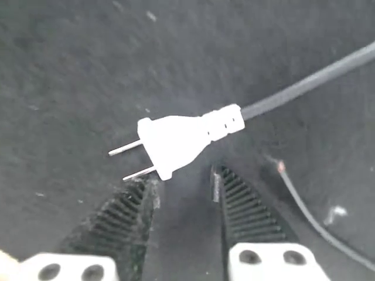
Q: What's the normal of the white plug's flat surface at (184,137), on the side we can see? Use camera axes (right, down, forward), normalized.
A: [0.13, 0.41, -0.91]
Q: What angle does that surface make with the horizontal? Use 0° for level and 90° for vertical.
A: 1 deg
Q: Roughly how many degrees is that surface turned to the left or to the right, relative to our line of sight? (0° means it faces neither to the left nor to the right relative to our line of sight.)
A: Right by 7 deg
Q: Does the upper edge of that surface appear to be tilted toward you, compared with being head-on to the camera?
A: Yes
